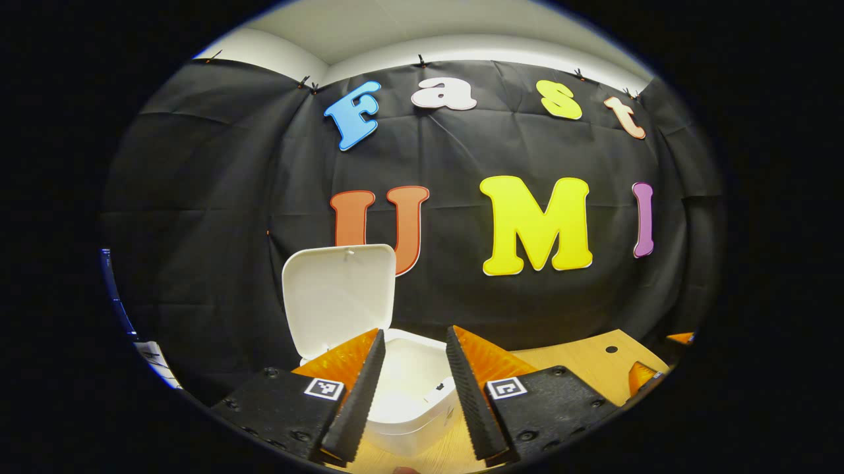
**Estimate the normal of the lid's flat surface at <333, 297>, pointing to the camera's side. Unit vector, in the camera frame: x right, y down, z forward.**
x=0.84, y=0.13, z=-0.53

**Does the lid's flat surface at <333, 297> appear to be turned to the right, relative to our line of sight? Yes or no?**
yes

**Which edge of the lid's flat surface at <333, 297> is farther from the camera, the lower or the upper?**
the lower edge

